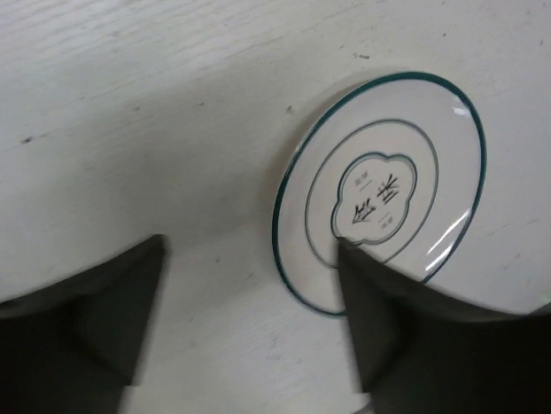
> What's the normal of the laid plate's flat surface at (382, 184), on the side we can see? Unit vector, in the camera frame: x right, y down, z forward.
[0.33, 0.42, -0.85]
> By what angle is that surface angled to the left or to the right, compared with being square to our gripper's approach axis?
Right by 19 deg
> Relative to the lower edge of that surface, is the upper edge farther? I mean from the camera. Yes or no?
No
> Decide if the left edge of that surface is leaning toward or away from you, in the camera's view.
Toward
